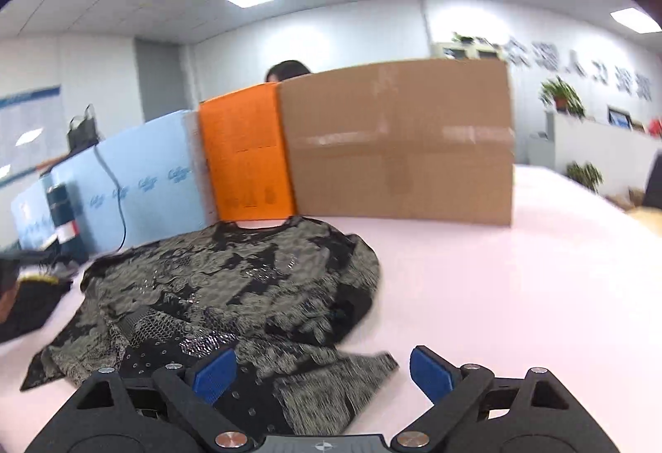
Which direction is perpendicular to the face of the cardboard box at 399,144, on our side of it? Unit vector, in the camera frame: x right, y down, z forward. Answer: x=-0.41, y=0.35, z=-0.84
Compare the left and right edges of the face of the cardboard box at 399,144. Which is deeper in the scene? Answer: left
